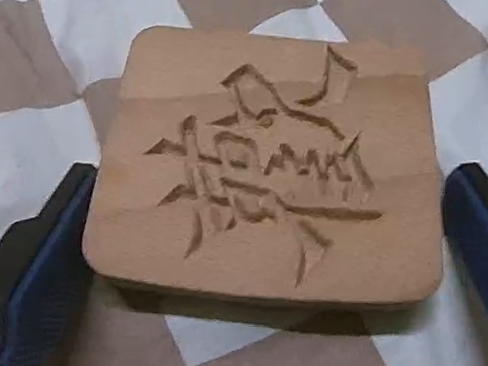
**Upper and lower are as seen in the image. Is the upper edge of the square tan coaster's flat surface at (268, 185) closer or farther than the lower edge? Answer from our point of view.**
Farther.

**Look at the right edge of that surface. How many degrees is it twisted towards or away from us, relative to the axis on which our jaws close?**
Away by 2°.

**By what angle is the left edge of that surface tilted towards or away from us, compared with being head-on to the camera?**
Towards by 3°.

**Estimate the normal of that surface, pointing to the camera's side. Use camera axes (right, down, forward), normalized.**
[0.01, -0.32, -0.95]

